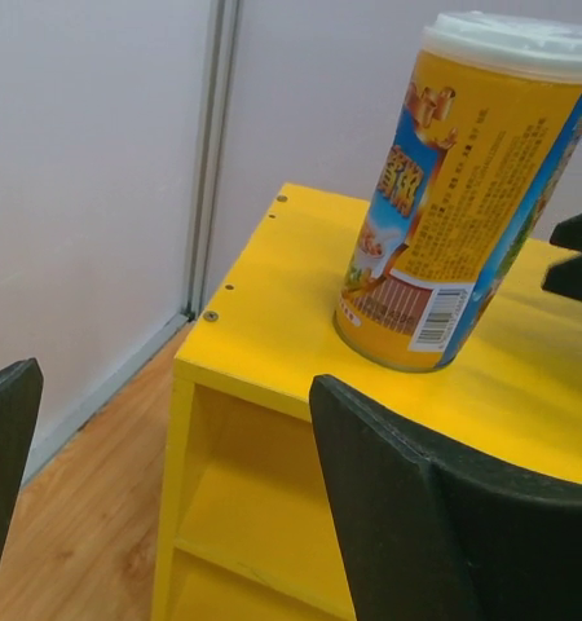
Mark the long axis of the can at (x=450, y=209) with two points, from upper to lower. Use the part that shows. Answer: (x=529, y=16) and (x=388, y=365)
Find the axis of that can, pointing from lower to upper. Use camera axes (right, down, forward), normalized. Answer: [0.17, -0.79, -0.58]
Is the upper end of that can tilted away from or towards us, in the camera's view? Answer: towards
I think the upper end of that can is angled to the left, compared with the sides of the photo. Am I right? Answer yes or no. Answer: no
